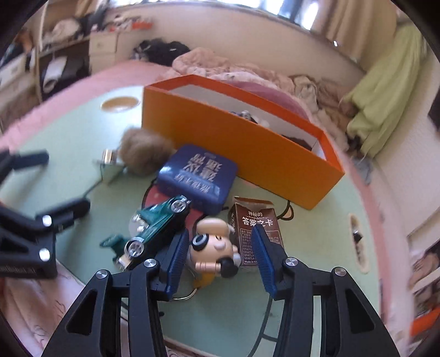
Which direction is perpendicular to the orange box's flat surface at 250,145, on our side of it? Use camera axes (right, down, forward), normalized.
[-0.32, 0.60, -0.73]

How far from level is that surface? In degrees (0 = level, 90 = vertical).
90°.

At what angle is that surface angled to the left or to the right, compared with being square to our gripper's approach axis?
Left by 21°.

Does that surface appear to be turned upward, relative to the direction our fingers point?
Nope.

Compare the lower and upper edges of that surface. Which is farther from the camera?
Lower.

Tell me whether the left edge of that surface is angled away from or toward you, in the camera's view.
Away.

